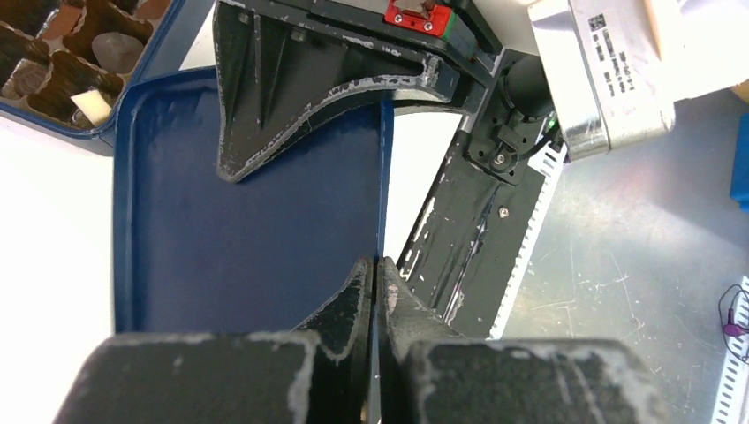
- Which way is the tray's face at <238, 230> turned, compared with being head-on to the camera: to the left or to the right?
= to the left
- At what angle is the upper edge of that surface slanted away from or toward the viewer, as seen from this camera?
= 0 degrees
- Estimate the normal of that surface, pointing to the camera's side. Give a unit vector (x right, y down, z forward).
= [-0.42, -0.03, -0.91]
